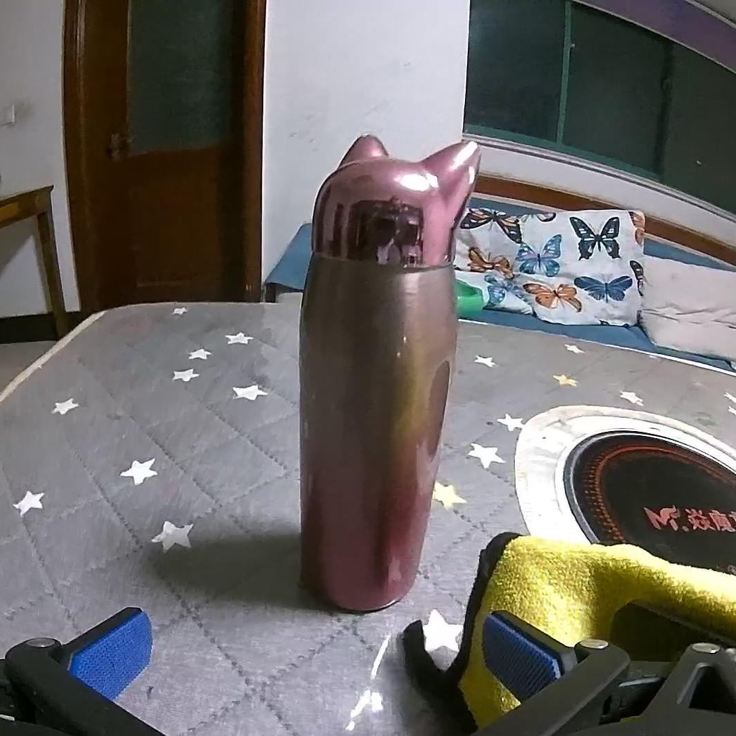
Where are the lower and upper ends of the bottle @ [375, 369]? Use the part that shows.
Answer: [351, 610] and [392, 131]
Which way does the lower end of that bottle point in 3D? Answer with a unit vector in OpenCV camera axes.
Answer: (-0.08, 0.94, 0.35)
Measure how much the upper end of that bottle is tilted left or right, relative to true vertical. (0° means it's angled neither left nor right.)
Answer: Left by 1 degree.
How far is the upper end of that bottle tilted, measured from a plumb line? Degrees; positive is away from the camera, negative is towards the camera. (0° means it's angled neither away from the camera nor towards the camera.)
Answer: 4
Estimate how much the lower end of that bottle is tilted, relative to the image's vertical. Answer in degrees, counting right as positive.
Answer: -5
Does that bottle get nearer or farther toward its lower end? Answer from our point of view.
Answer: Farther.
